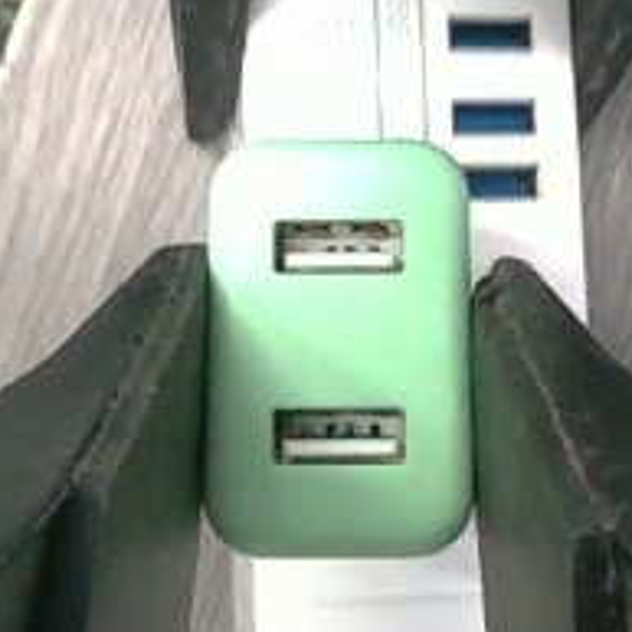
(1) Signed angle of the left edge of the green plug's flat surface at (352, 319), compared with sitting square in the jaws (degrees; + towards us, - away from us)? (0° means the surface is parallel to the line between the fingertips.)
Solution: 1
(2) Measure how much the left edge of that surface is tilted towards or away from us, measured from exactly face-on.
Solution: 1° towards
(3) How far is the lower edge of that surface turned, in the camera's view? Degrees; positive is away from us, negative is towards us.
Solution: -4
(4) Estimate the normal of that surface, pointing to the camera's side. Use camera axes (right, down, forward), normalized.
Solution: (-0.01, -0.07, -1.00)
